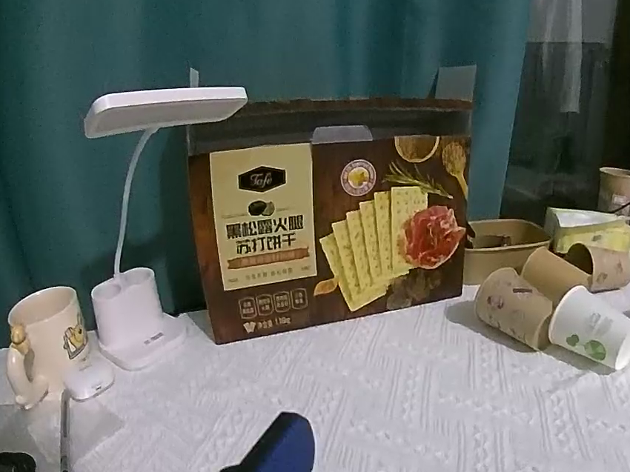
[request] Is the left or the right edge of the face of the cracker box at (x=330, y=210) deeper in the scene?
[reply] right
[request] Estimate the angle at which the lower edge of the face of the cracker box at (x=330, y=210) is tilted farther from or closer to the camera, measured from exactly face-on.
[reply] farther by 14°
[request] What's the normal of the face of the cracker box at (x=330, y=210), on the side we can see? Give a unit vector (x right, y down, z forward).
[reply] x=0.21, y=0.28, z=-0.94
